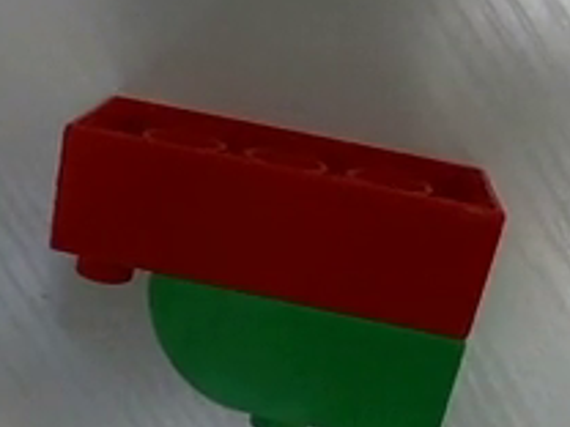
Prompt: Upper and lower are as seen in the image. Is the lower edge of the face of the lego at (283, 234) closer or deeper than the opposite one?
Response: Deeper

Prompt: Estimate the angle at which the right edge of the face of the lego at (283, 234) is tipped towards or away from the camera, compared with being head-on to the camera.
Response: 4° towards

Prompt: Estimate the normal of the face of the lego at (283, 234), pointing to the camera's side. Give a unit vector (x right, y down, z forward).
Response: [-0.06, 0.21, -0.98]

